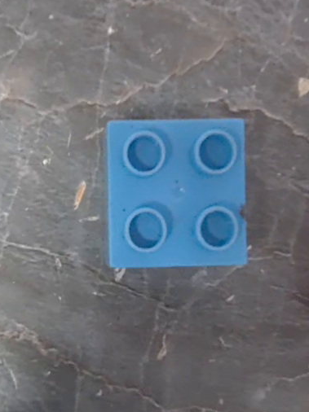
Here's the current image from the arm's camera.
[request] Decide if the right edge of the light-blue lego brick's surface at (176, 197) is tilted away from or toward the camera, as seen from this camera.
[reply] Away
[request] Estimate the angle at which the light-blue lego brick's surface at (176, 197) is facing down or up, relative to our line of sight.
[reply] Up by 4°
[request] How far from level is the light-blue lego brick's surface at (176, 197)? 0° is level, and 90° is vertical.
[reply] 2°
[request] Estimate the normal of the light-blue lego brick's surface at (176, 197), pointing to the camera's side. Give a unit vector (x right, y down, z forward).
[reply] (0.16, -0.05, -0.98)
